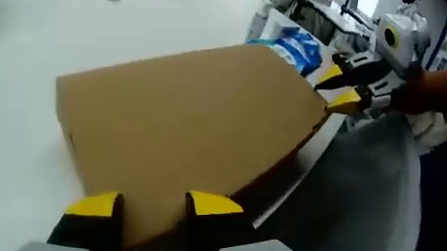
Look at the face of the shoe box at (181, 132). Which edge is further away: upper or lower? The upper edge.
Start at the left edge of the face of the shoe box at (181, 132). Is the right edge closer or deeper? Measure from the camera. Deeper.
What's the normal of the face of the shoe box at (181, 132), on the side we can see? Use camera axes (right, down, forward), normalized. [0.39, -0.59, -0.71]
